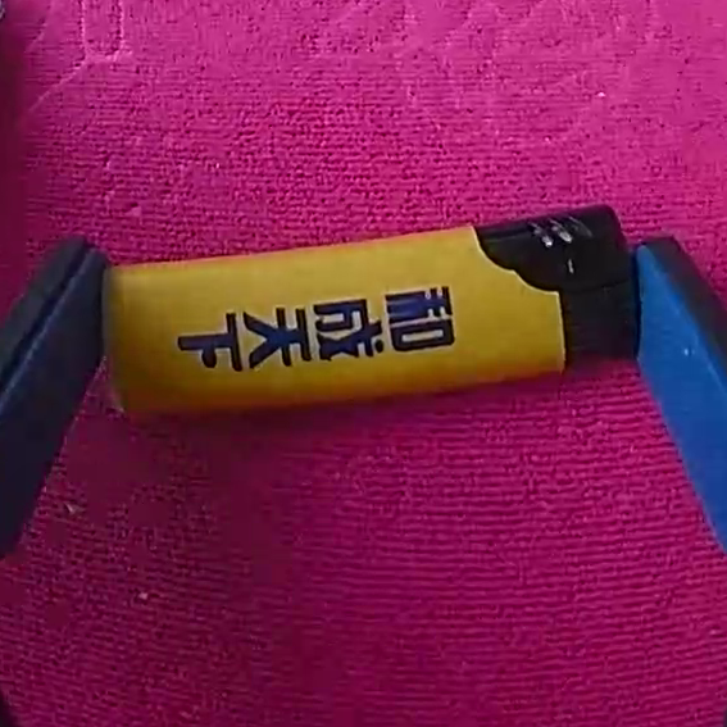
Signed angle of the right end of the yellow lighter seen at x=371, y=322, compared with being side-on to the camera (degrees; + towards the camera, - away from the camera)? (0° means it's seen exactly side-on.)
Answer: 1
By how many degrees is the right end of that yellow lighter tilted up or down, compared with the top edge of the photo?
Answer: 9 degrees up.
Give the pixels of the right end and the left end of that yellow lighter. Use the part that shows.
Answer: x=633, y=270 and x=105, y=351
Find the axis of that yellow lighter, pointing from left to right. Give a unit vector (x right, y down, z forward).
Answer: (0.99, -0.15, -0.04)
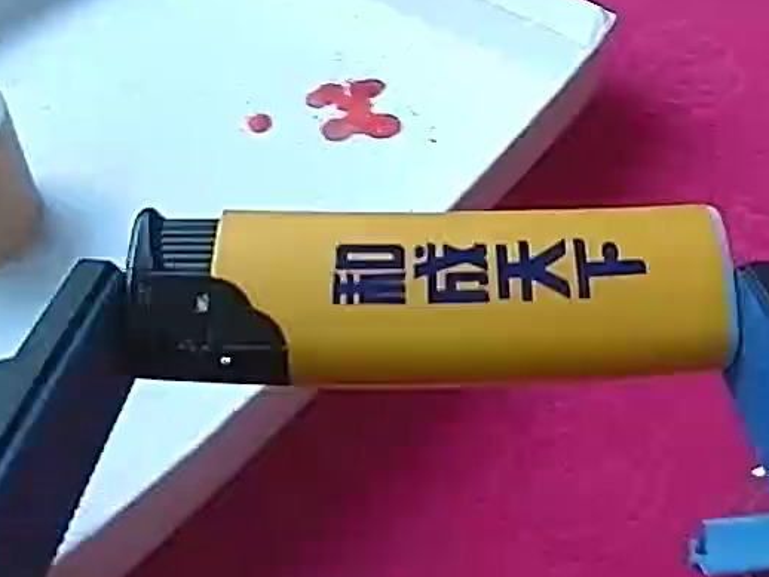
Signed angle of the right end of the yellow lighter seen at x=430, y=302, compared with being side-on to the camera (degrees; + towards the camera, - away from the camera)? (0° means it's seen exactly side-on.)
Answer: 0
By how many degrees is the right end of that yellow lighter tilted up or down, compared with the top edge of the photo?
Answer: 0 degrees.
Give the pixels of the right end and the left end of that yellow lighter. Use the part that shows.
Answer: x=733, y=291 and x=127, y=292
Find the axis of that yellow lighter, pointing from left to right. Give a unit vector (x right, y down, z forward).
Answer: (1.00, 0.01, -0.05)
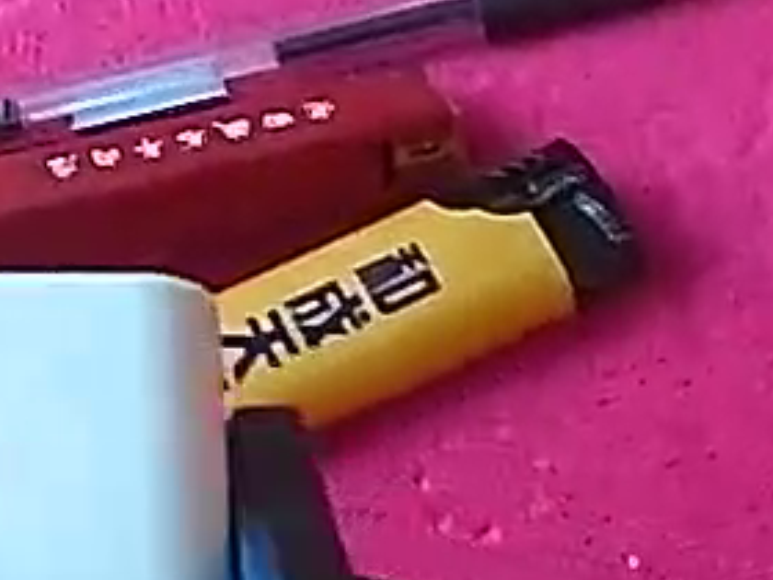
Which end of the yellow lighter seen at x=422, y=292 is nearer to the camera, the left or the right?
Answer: Left.
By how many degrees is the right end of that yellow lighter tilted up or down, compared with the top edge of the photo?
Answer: 26 degrees up.
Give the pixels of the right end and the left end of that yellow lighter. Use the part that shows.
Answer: x=620, y=193 and x=222, y=386
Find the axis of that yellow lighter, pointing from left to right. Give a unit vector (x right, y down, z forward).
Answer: (0.88, -0.42, 0.21)
